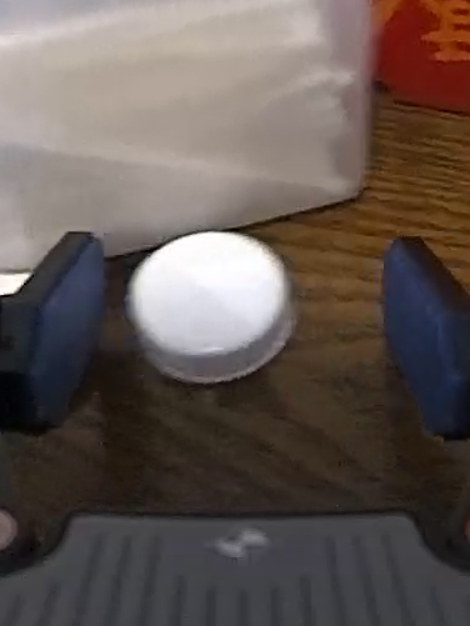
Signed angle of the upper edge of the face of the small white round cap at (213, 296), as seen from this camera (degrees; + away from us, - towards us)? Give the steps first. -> Normal (right, down, forward): x=-0.03, y=-0.35, z=-0.94
Result: 22
